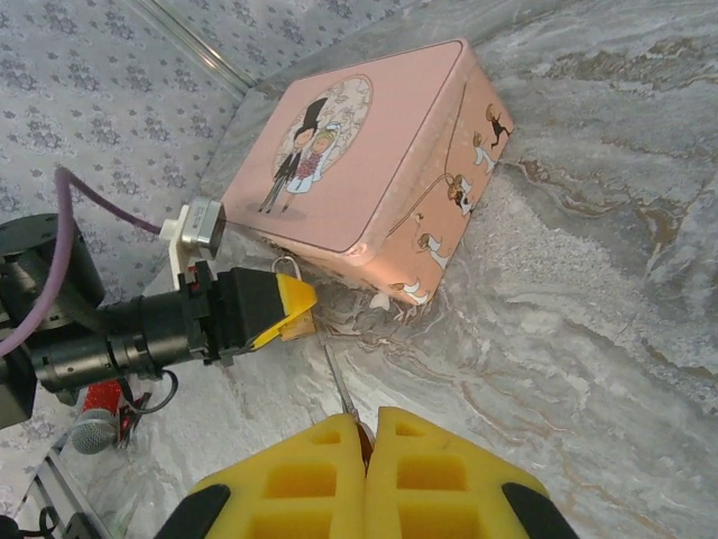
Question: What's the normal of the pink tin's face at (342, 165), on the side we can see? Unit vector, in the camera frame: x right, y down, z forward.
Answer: (-0.63, -0.44, -0.64)

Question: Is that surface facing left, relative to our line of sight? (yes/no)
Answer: yes

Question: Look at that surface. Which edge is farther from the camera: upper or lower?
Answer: upper

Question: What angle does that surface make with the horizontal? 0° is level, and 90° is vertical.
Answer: 1 degree

